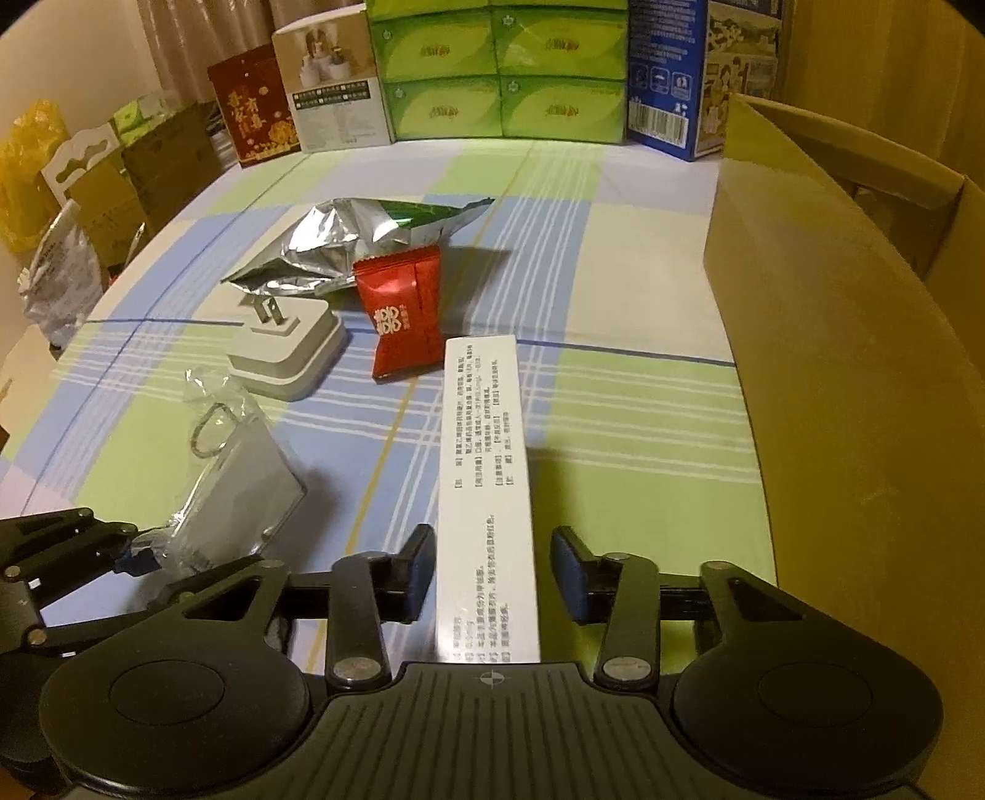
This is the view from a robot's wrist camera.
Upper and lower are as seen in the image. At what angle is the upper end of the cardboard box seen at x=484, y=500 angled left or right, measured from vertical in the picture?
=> Left by 2°.
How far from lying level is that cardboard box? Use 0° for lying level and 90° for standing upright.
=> 3°.
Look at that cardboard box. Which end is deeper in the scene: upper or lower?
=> Upper.
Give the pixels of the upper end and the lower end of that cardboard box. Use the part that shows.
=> x=480, y=336 and x=489, y=663
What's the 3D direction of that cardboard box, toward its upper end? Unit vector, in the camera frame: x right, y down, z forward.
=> [-0.03, -0.75, 0.66]
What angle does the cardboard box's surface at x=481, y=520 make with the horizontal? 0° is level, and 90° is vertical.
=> 3°.
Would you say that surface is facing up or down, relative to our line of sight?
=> Up.
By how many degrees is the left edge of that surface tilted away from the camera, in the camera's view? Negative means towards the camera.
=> 6
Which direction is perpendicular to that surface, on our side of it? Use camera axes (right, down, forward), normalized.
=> [-0.08, -0.66, -0.75]
